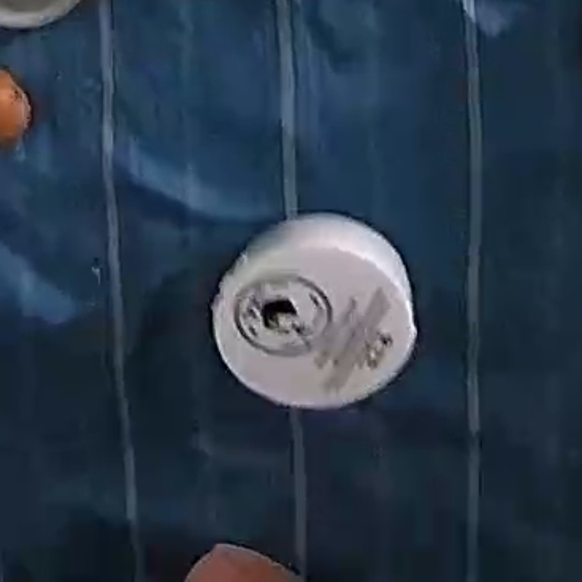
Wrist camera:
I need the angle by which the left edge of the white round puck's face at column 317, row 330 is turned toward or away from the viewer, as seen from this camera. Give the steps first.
Normal (right, down, forward): [-0.11, 0.35, -0.93]
Result: Away by 5 deg.
